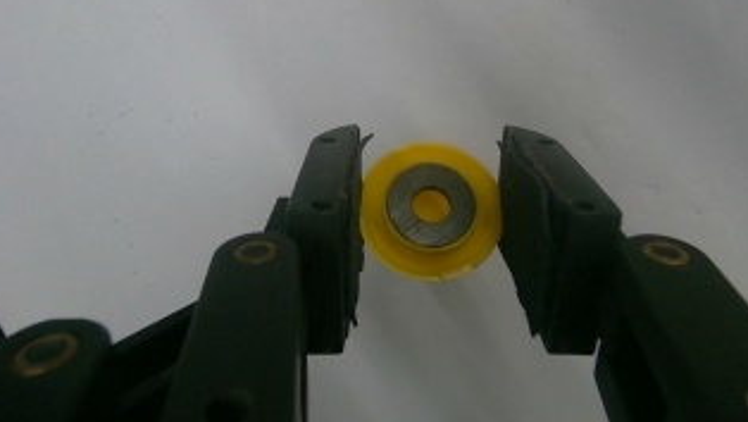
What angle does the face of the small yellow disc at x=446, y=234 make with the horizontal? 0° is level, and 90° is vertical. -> 6°
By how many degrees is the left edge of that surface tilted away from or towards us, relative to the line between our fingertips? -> Towards by 5°
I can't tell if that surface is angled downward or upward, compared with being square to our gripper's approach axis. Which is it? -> Up
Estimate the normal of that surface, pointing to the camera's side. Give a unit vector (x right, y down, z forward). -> x=0.06, y=-0.01, z=-1.00
